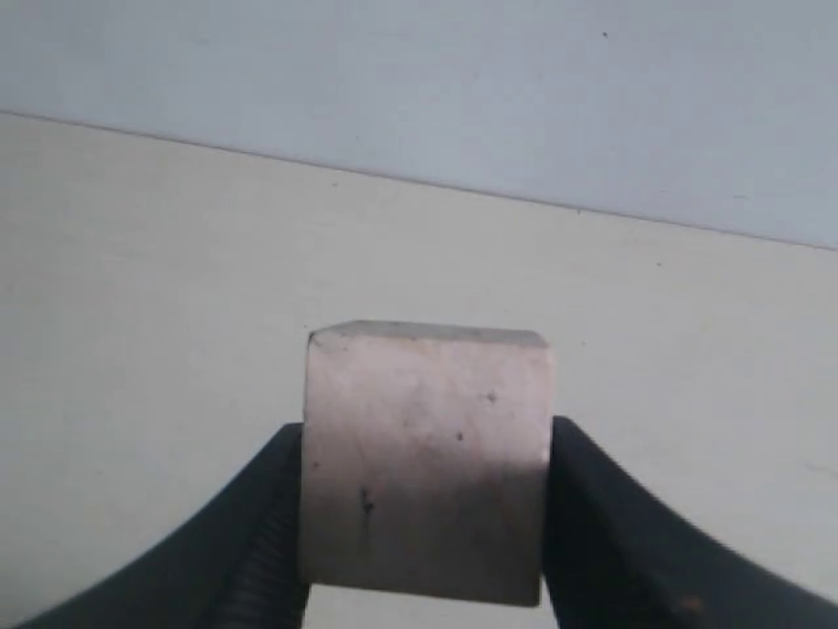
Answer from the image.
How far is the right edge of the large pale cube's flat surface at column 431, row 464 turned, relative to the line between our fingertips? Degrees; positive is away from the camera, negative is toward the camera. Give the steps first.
Normal (right, down, forward): (-0.08, 0.06, -0.99)
Line between the fingertips: (1.00, 0.02, 0.02)
Result: -6
